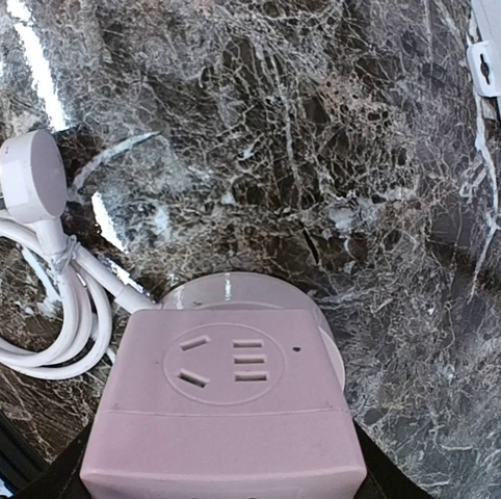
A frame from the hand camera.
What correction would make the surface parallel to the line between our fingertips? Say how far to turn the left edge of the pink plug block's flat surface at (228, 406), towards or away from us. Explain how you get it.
Normal (right, down, forward): [0.03, -0.90, -0.43]
Line between the fingertips: [1.00, -0.01, 0.07]
Result: 0°.

